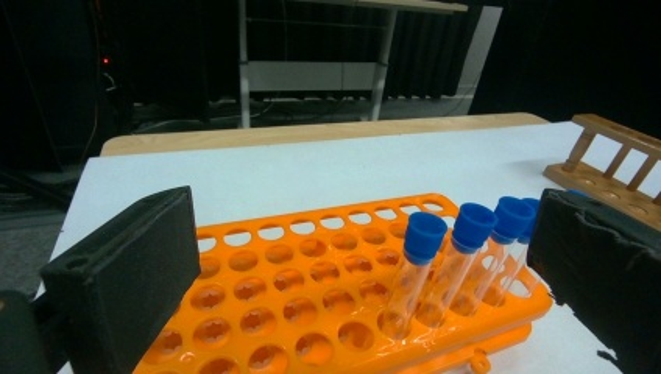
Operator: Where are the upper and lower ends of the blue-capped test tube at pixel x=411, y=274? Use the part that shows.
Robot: x=430, y=214 and x=390, y=337
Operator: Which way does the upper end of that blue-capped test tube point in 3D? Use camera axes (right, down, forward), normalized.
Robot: (0.06, -0.80, -0.60)
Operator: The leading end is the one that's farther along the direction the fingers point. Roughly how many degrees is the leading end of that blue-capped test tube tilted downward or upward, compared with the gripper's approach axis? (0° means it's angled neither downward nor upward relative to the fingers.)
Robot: 70° downward
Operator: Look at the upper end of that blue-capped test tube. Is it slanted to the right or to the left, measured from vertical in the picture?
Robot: to the right
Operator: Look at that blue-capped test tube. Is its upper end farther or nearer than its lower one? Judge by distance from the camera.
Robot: nearer
